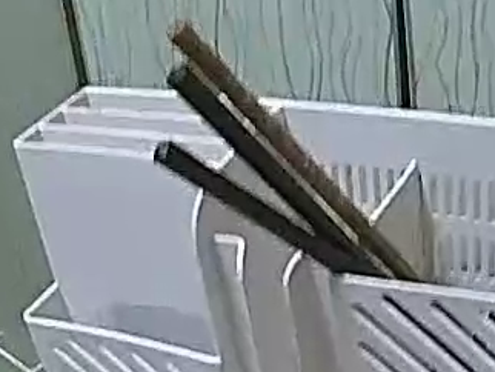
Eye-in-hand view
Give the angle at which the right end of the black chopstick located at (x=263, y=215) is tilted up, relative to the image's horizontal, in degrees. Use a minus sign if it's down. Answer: -32
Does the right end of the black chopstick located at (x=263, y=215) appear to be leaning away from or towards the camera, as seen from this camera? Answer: away from the camera
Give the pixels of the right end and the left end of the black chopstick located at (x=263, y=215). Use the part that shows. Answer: (x=372, y=281) and (x=154, y=148)
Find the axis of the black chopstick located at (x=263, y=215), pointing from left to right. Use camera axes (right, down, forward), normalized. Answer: [0.73, 0.46, 0.50]
